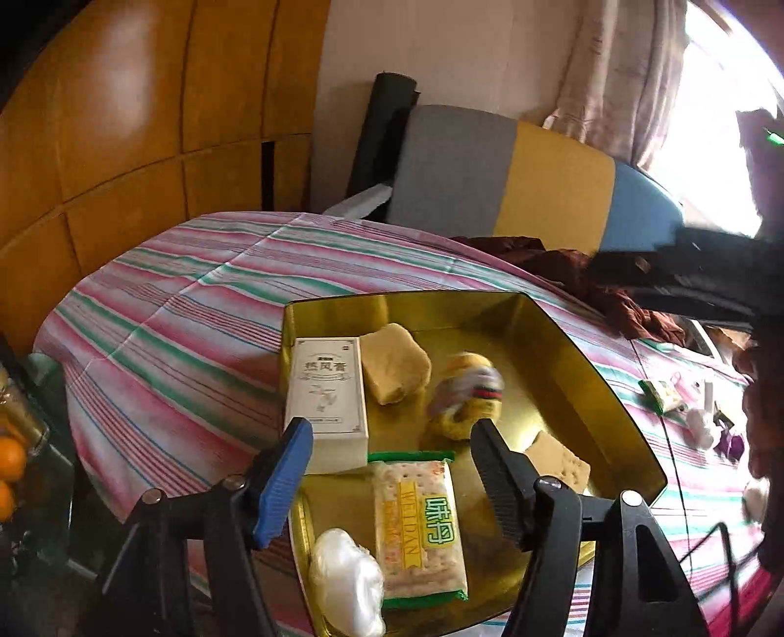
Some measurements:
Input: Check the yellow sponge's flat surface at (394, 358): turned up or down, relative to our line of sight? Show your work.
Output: Normal (right, down, forward): [0.08, -0.72, -0.69]
Result: up
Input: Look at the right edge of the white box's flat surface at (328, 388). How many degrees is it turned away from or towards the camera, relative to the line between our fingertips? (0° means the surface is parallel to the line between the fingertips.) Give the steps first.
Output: Normal (right, down, forward): [0.11, -0.81, -0.57]
Line between the fingertips: [1.00, 0.01, 0.02]
Result: 6 deg away from the camera
